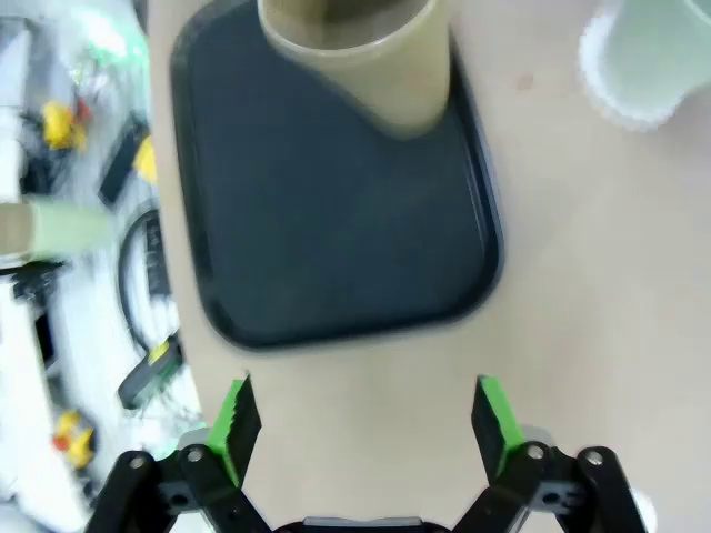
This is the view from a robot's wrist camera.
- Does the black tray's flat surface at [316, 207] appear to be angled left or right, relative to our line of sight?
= Left
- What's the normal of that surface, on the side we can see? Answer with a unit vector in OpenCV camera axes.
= (-0.30, 0.07, -0.95)
